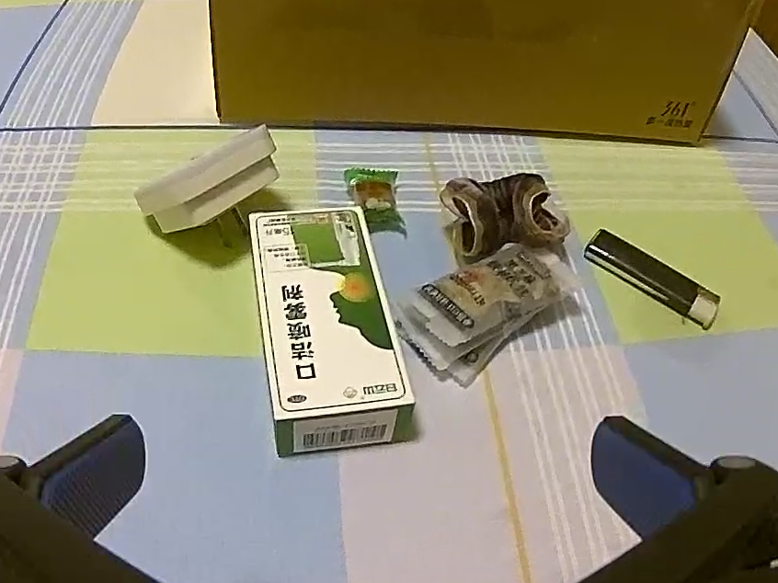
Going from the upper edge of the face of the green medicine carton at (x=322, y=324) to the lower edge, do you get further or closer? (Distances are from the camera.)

Closer.

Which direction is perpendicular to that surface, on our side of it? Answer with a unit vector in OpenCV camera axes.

x=0.12, y=-0.64, z=-0.76

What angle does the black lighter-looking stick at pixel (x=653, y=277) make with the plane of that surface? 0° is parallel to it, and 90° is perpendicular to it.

1 degree.

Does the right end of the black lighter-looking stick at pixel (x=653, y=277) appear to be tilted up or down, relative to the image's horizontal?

Down.

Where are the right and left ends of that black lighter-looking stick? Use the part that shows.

(x=716, y=316) and (x=589, y=239)

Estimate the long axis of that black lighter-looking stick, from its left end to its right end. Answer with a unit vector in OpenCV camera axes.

x=0.78, y=0.52, z=-0.35

